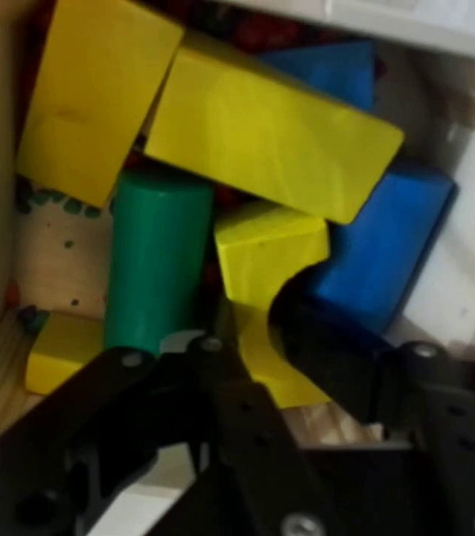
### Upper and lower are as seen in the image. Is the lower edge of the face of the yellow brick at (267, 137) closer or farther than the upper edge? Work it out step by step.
Normal (right, down, forward): [0.02, 0.46, -0.89]
Result: Farther

